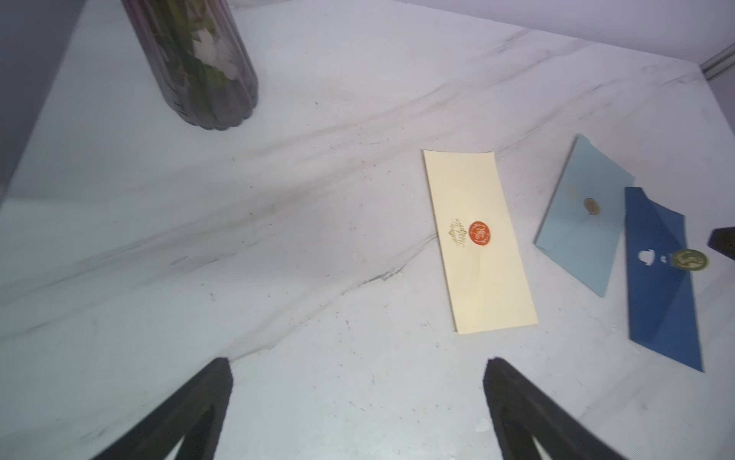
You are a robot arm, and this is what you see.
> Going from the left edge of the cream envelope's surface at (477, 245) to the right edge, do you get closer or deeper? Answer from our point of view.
Deeper.
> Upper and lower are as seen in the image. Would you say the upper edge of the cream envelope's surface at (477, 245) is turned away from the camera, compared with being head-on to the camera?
Yes.
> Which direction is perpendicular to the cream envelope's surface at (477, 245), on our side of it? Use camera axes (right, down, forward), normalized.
[0.20, -0.30, -0.93]
